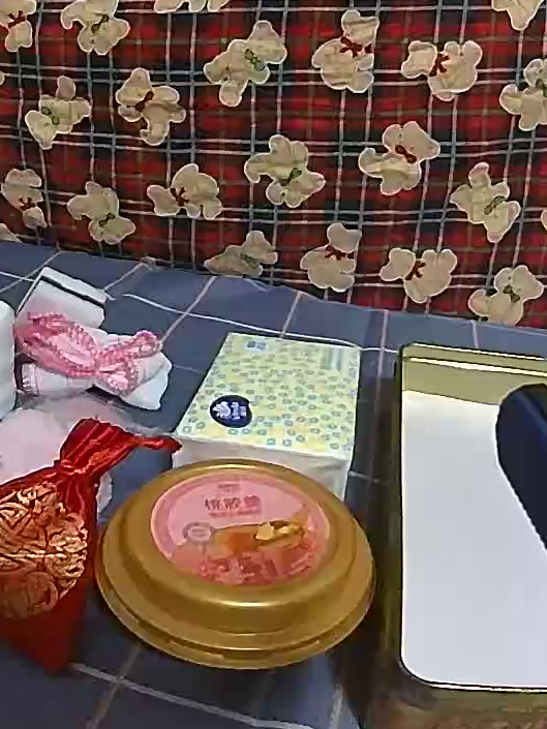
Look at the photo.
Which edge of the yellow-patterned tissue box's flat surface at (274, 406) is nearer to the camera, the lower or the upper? lower
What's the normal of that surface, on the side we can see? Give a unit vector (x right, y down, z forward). (0.07, -0.87, -0.49)
